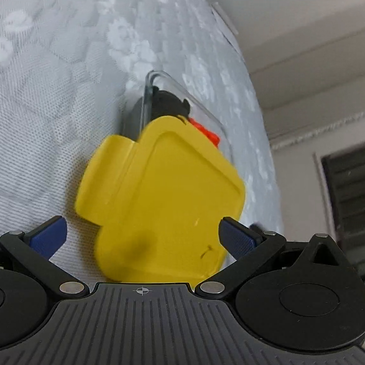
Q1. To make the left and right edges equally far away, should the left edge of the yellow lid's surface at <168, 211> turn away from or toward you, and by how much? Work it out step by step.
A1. Normal (right, down, forward): x=0.73, y=0.06, z=-0.69
Result: Turn it 44 degrees away from me.

